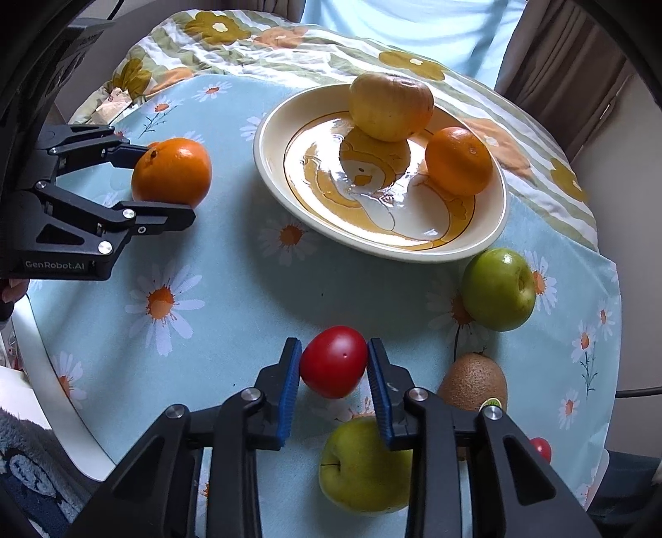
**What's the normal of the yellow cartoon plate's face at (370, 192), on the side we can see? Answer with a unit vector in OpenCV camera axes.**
[0.08, -0.39, -0.92]

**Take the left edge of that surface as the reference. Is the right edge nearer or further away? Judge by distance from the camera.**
Further away

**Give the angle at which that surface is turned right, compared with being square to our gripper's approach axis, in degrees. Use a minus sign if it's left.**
6

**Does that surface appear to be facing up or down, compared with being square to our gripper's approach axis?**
Up

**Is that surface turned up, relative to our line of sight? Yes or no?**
Yes

